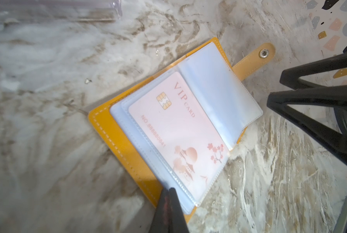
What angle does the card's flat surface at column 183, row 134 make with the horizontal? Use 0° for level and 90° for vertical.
1 degree.
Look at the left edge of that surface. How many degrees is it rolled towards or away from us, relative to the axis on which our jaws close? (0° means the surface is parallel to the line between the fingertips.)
Towards us by 27 degrees.
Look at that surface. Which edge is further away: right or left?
The right edge.
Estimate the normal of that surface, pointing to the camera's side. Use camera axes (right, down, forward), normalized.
[0.49, -0.20, -0.85]
